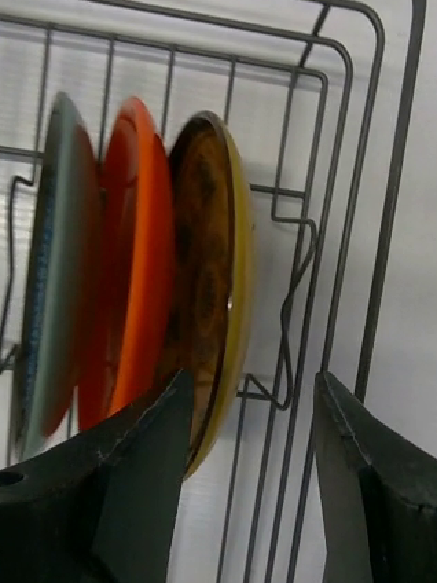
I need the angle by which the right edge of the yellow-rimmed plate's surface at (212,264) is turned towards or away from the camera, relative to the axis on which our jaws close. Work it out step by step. Normal (right, down, forward): (-0.88, -0.09, -0.46)
Line between the fingertips: (0.99, 0.00, -0.11)
Result: 56° towards.
